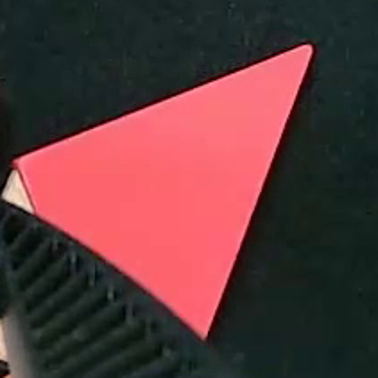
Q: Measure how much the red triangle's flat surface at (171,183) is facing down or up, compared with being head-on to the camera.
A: Up by 3 degrees
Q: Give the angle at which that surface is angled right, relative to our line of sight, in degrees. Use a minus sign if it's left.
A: 15
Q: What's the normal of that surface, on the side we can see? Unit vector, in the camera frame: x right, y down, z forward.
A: x=0.27, y=-0.04, z=-0.96
